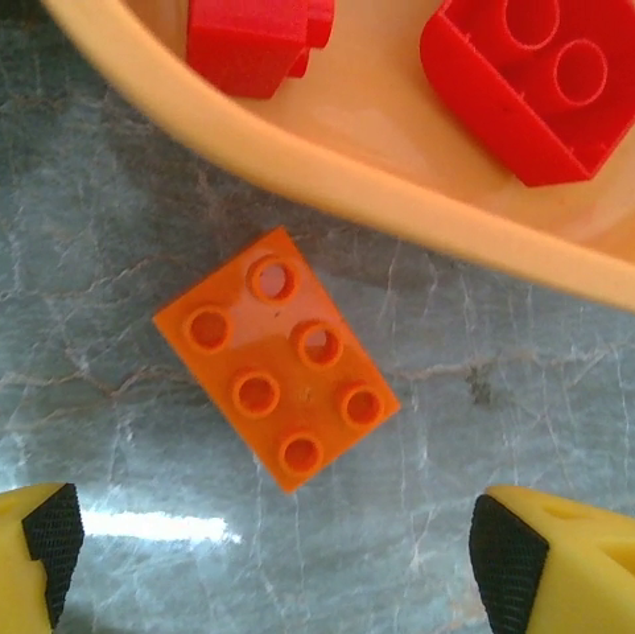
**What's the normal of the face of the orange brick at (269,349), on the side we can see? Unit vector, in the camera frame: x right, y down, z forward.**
(0.27, 0.10, -0.96)

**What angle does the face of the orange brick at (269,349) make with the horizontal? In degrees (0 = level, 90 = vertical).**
2°

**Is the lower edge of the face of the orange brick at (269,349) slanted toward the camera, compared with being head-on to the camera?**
no

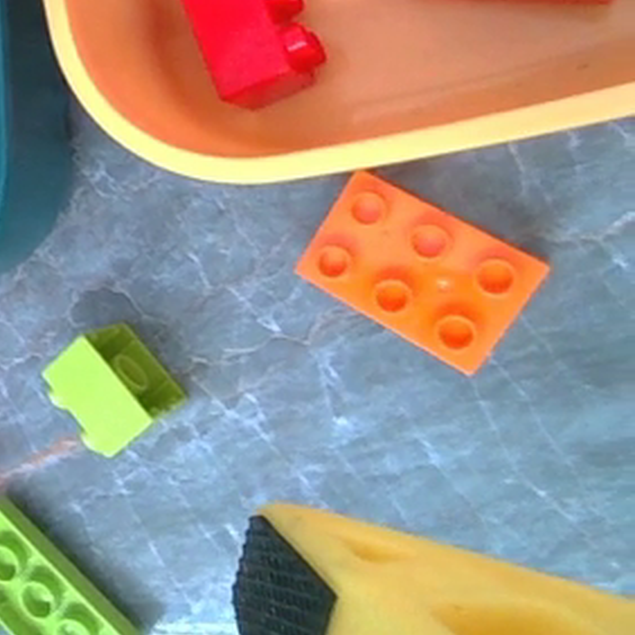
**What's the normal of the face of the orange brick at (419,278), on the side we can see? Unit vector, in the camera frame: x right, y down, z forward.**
(-0.21, 0.12, -0.97)

